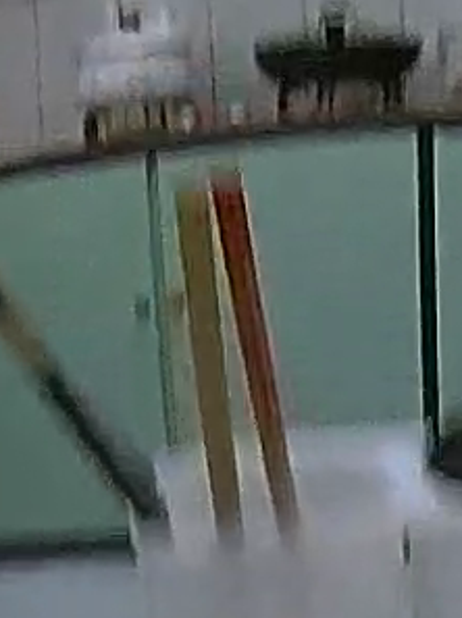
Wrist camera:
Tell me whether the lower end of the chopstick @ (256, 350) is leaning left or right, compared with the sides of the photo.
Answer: Right
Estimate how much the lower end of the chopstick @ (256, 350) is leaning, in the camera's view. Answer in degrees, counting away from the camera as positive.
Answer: 37
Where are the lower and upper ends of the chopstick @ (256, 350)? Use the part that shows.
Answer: (291, 533) and (223, 170)
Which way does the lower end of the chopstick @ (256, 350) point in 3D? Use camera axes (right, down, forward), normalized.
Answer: x=0.17, y=0.81, z=0.57
